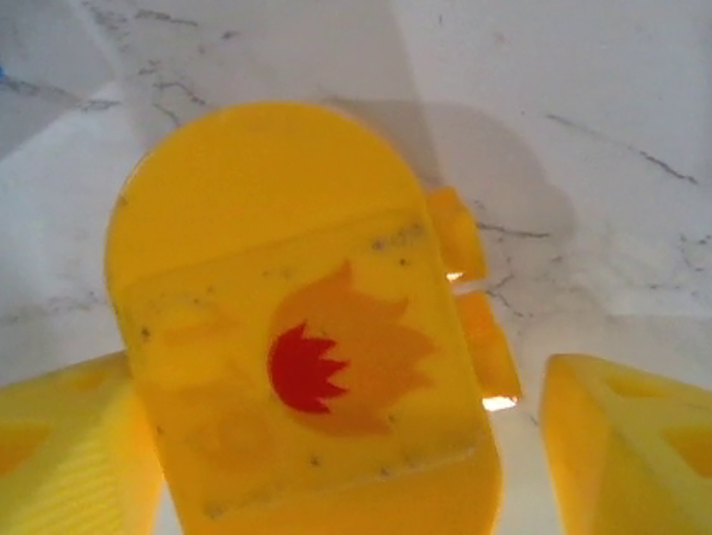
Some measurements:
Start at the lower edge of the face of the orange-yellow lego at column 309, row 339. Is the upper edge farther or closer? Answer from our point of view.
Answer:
closer
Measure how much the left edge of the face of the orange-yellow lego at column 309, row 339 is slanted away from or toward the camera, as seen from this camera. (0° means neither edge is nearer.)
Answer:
away from the camera by 5°
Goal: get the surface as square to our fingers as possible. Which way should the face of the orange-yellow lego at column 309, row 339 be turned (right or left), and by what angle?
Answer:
turn it right by 1°
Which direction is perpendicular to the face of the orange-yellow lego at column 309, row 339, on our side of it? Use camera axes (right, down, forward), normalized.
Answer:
[-0.02, 0.17, -0.98]
